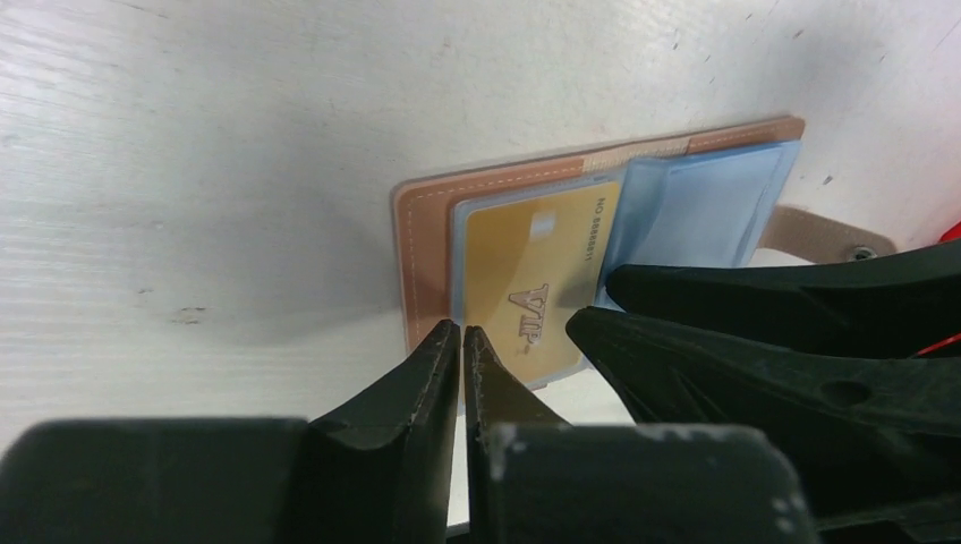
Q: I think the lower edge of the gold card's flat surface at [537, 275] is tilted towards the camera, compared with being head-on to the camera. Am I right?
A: no
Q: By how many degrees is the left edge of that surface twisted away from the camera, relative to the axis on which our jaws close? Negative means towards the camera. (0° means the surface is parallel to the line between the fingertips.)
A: -25
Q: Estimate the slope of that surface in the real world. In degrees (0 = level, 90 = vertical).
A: 1 degree
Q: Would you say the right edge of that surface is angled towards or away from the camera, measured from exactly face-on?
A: away from the camera
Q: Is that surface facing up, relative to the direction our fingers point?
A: yes
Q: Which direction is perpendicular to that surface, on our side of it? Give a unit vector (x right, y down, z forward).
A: x=0.42, y=0.54, z=-0.73
